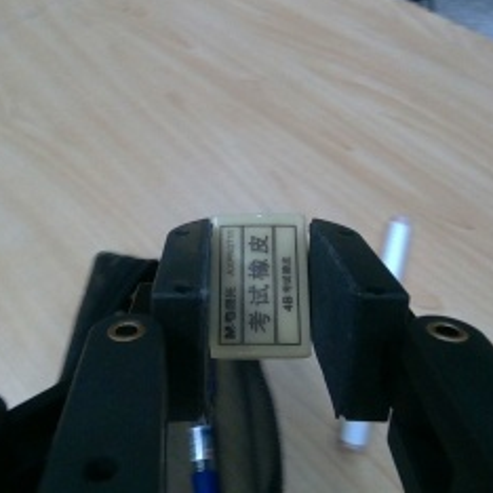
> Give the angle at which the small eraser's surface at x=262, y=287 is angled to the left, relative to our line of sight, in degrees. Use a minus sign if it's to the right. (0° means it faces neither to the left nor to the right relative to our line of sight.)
-6
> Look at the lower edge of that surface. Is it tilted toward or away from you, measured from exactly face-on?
Toward
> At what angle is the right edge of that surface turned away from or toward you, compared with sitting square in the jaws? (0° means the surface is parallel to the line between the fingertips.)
0 degrees
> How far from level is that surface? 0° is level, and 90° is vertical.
16 degrees
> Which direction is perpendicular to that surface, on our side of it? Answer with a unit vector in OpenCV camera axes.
[0.07, -0.27, -0.96]
